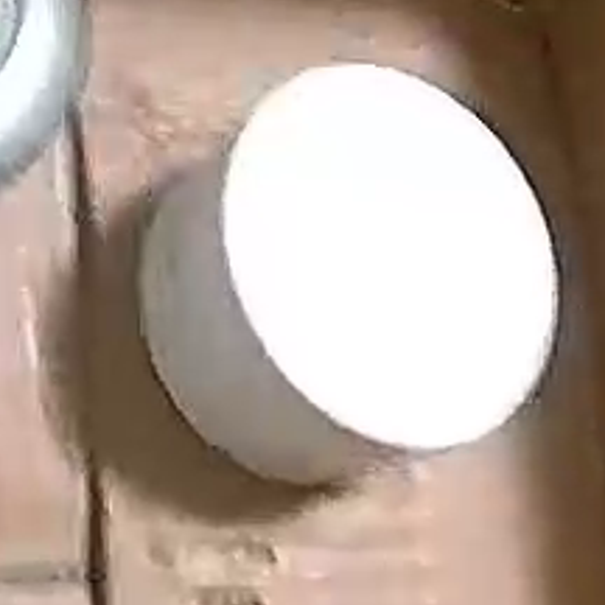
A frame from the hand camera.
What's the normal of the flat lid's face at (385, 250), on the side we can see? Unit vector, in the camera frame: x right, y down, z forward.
(0.47, -0.26, -0.85)

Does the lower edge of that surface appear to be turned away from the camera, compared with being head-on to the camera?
nope

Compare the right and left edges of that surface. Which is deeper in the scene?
right

